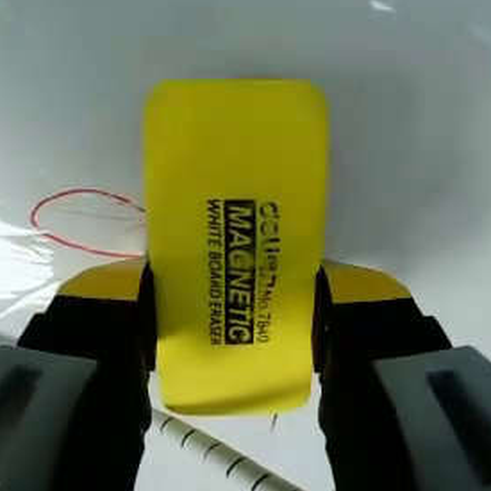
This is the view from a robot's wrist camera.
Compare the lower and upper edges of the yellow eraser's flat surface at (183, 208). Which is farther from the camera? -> lower
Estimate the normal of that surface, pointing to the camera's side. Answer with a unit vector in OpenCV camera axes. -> x=0.06, y=0.27, z=-0.96
